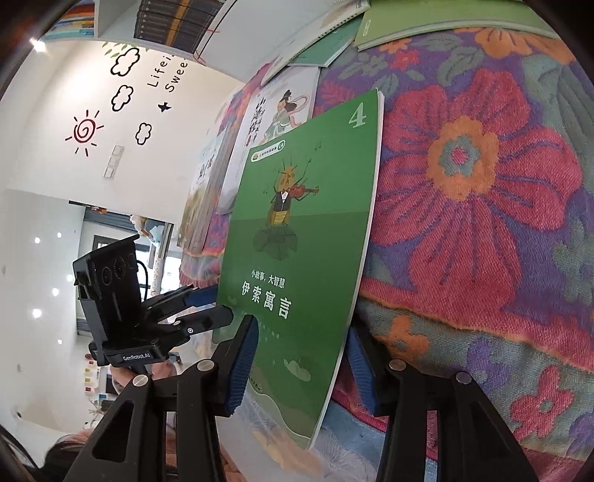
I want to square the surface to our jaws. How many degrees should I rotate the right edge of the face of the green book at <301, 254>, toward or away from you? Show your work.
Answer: Normal (right, down, forward): [-0.74, -0.21, -0.64]
Line between the fingertips: [1.00, 0.00, -0.01]
Result: Turn it away from me by 47°
